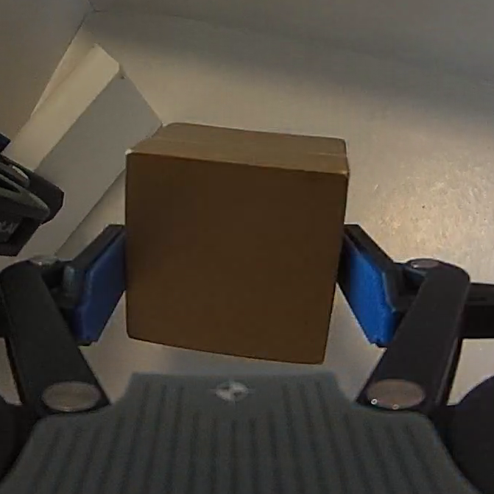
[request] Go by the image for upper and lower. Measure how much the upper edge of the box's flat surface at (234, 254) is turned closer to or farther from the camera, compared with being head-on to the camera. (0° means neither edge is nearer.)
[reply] Closer by 23°
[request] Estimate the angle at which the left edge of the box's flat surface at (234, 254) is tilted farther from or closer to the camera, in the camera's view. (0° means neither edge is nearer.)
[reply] Farther by 8°
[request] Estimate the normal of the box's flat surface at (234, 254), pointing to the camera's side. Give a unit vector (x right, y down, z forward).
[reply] (-0.10, 0.37, -0.92)
